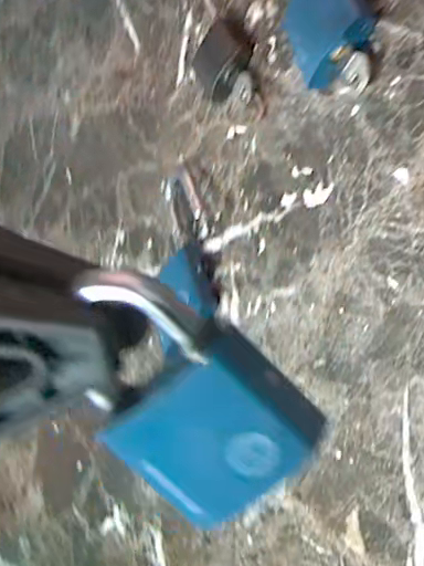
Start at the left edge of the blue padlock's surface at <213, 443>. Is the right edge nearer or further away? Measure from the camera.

nearer

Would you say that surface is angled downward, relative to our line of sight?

yes

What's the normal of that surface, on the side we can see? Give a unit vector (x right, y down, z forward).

[-0.30, 0.53, -0.79]

